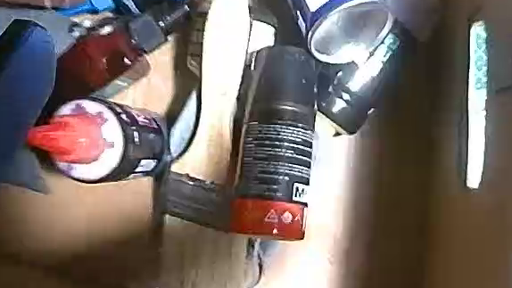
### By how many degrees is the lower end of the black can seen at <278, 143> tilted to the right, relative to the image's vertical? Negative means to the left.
-6

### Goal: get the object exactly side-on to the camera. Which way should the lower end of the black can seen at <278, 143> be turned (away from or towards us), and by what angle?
turn it 15 degrees away from us

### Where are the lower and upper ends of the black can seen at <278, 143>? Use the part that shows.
<267, 238> and <288, 46>

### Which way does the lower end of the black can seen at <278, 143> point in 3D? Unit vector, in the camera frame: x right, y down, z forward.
[-0.12, 0.96, -0.24]

